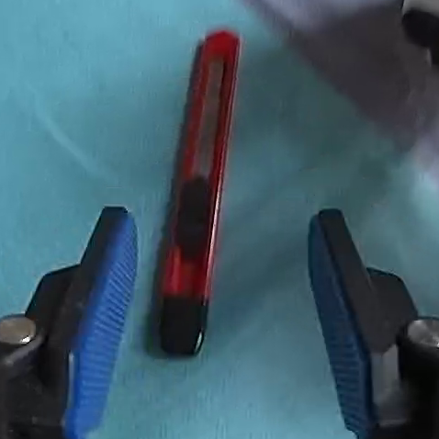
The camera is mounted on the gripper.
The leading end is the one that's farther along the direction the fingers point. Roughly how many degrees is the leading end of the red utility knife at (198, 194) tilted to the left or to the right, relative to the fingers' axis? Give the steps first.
Ends: upper (224, 29); lower (173, 357)
Axis, lower to upper (right, down, forward): [0.12, -0.90, 0.42]
Fingers: [0.01, -0.49, 0.87]
Result: 8° to the right
